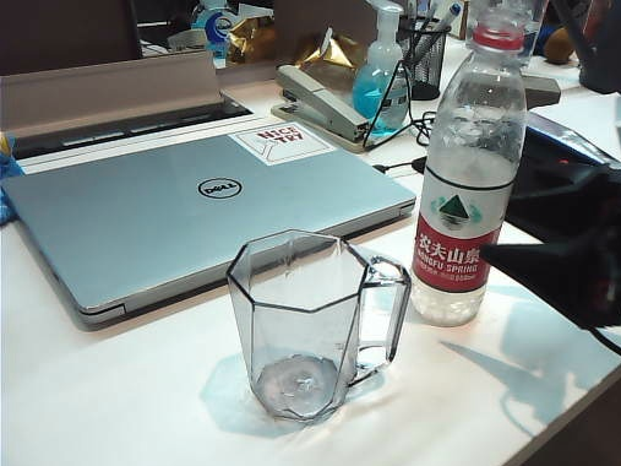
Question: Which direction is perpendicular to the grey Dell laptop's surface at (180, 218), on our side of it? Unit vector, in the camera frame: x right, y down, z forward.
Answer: [0.01, -0.84, -0.54]

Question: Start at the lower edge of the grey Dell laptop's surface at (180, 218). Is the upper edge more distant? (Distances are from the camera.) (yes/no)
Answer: Yes.

